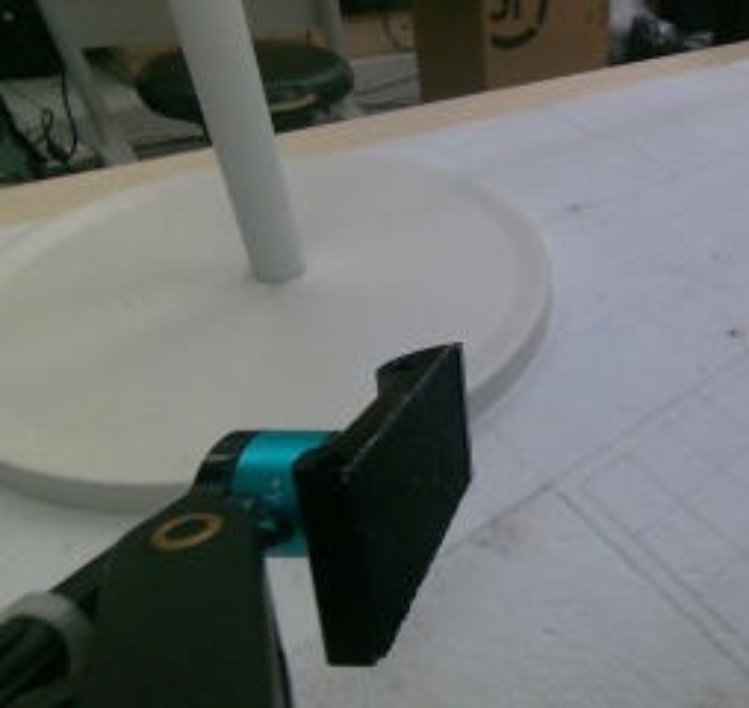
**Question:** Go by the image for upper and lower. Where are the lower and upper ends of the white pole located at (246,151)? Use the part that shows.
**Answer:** (282,280) and (204,1)

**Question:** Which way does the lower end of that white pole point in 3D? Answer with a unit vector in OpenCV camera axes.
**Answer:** [0.14, 0.78, 0.61]

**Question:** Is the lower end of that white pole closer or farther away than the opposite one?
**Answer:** Farther away

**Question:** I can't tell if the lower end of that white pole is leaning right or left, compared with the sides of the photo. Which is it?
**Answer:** Right

